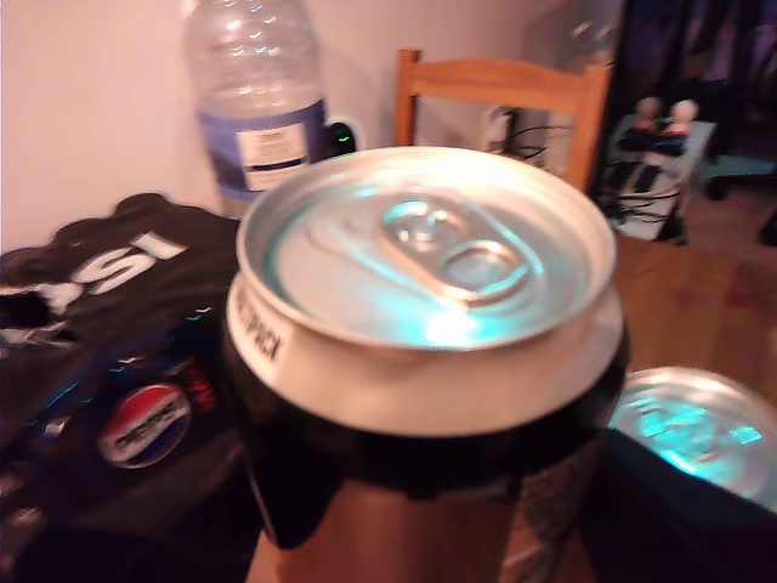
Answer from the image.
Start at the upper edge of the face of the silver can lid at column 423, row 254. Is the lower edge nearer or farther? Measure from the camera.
nearer
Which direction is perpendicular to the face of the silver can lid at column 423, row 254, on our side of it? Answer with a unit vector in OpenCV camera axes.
[0.01, -0.77, -0.63]
